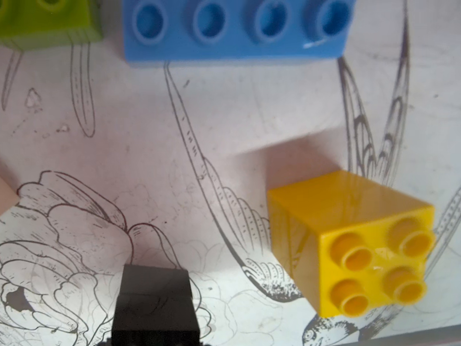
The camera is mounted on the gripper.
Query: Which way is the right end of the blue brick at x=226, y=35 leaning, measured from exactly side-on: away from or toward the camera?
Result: away
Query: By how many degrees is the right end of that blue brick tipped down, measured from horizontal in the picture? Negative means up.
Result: 0
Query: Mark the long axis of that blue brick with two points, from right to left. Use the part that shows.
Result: x=349, y=34 and x=122, y=35
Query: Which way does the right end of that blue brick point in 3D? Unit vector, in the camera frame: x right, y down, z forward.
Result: (0.96, 0.03, 0.26)
